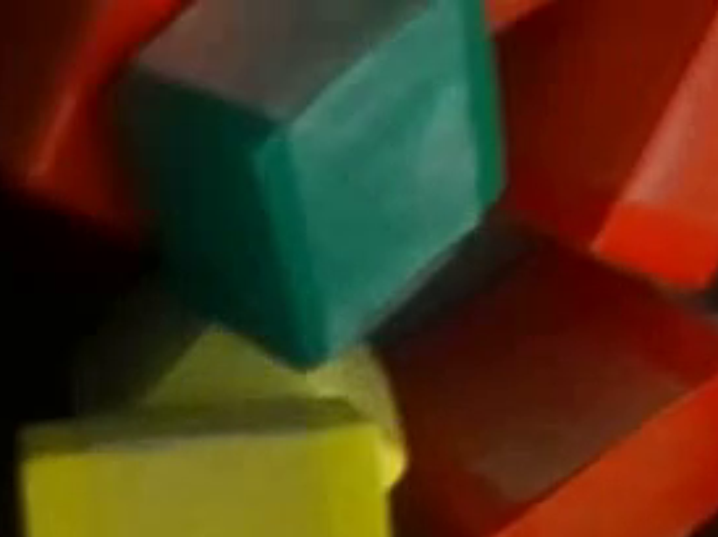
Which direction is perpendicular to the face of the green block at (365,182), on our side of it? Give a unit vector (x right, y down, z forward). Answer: x=0.60, y=0.26, z=-0.76
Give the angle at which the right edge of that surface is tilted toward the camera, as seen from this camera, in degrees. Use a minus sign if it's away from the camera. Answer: -38
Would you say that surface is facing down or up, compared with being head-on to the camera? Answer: Down
